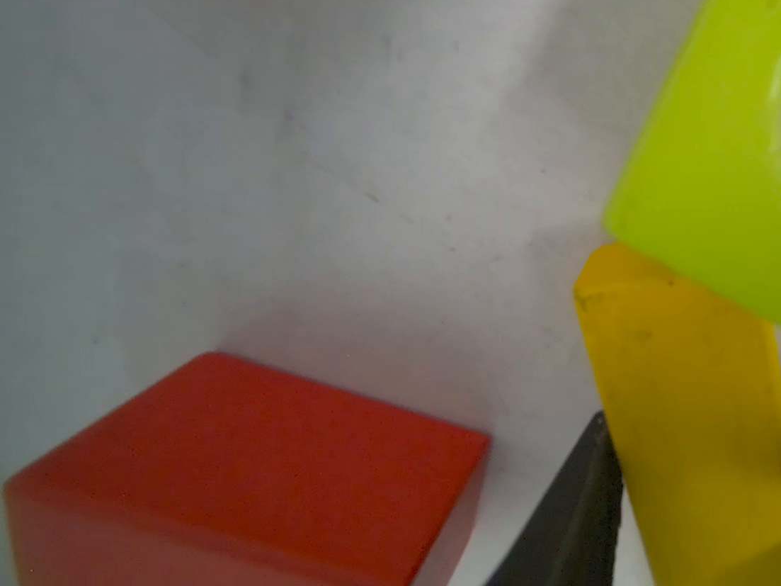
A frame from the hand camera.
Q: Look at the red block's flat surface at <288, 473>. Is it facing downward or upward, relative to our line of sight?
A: up
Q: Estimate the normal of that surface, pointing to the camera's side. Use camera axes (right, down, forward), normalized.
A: (0.05, -0.76, -0.65)
